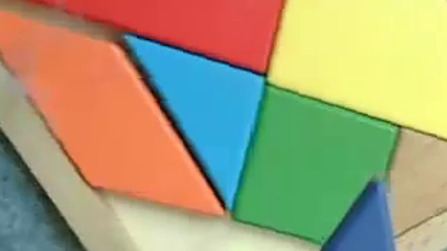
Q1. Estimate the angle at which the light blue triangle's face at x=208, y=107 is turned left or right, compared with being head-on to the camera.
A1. Left by 4 deg.

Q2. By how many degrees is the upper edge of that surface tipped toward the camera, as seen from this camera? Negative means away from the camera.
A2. 3

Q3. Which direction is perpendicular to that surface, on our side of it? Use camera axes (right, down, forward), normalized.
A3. x=-0.05, y=0.07, z=-1.00

